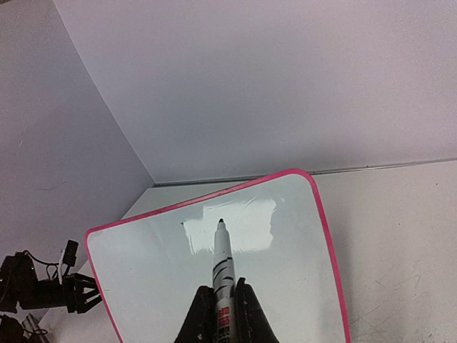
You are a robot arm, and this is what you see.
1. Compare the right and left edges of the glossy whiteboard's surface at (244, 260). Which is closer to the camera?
The right edge.
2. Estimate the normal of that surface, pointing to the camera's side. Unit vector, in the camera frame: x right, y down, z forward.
x=-0.26, y=-0.02, z=-0.96
